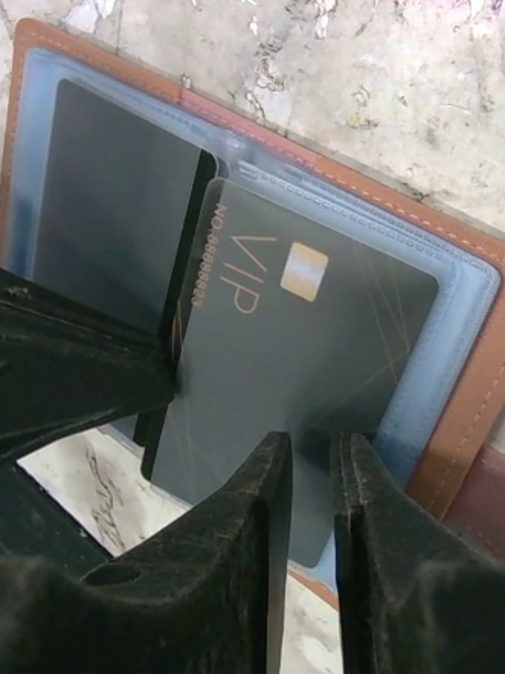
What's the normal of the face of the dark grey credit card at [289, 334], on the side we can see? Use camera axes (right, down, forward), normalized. (-0.54, 0.24, -0.81)
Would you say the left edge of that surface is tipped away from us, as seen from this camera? yes
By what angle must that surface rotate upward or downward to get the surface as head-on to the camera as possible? turn it up by 16°
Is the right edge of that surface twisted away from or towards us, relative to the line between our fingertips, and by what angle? towards by 26°
